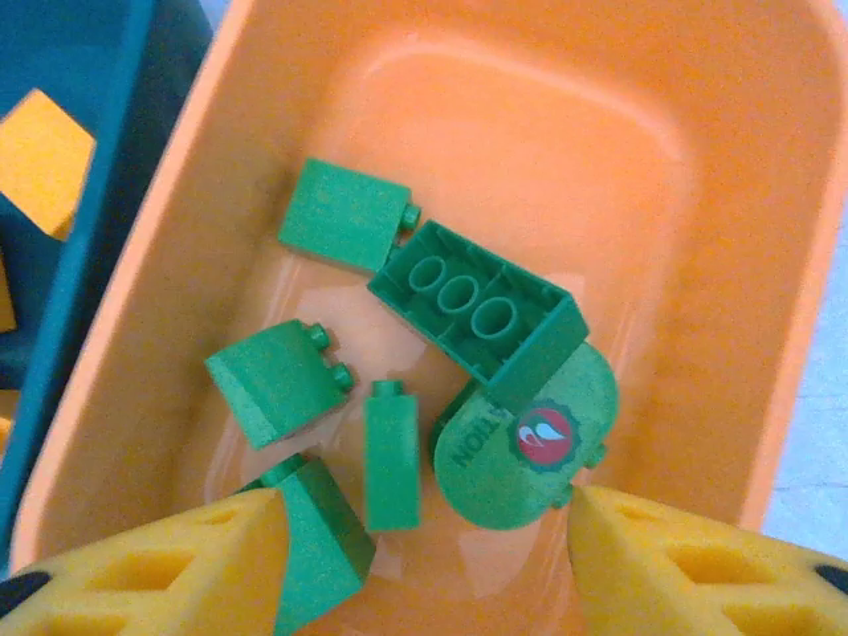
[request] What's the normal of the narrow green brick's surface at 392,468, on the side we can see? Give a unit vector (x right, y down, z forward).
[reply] x=-0.05, y=-0.08, z=-1.00
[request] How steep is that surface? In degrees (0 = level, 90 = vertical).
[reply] 3 degrees
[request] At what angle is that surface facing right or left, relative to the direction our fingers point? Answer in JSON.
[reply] {"direction": "left", "degrees": 3}
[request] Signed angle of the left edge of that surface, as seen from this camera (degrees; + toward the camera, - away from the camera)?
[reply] -6
